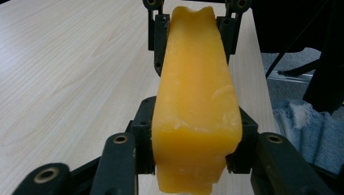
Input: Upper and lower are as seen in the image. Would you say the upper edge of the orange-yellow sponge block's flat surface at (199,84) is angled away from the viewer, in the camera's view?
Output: yes
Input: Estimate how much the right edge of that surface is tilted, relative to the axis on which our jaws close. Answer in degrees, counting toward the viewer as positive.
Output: -1
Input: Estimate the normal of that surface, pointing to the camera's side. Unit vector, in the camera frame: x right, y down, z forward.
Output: x=0.02, y=-0.60, z=-0.80
